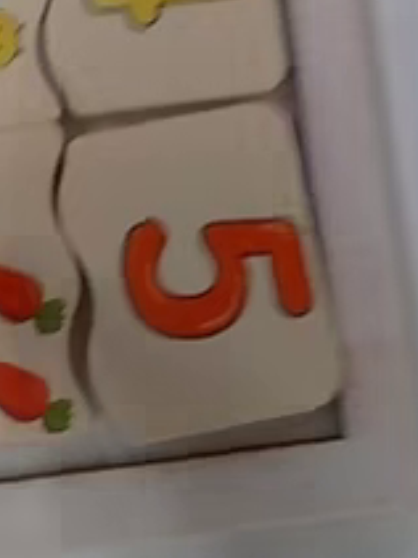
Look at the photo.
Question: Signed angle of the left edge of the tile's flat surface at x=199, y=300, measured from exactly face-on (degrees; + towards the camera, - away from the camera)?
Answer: 6

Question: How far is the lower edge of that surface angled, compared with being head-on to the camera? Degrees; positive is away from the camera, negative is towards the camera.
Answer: 3

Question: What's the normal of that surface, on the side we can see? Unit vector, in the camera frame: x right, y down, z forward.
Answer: [0.12, 0.03, -0.99]

